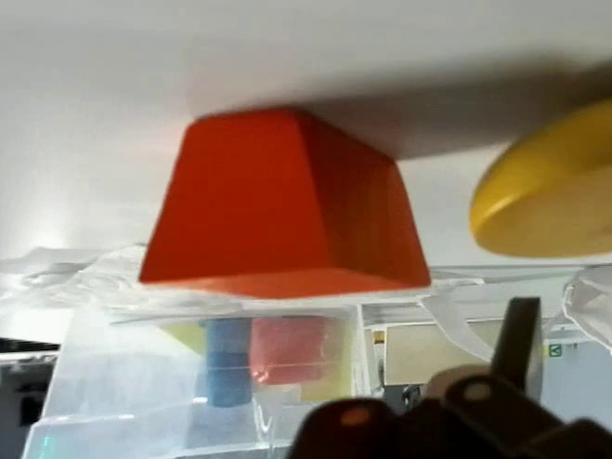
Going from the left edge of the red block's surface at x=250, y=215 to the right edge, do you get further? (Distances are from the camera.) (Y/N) N
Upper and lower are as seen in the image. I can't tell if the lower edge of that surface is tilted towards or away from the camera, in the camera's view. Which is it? towards
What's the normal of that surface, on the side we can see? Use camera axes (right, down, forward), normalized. (-0.47, -0.26, -0.84)
